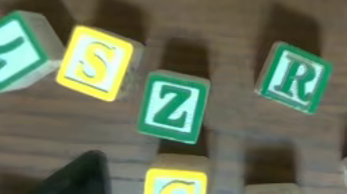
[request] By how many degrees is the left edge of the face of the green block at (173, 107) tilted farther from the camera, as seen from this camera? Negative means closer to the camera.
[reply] 7
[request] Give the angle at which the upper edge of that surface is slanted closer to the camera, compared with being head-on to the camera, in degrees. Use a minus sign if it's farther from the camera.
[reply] 8
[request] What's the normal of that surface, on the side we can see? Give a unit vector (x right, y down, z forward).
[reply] (-0.12, 0.11, -0.99)
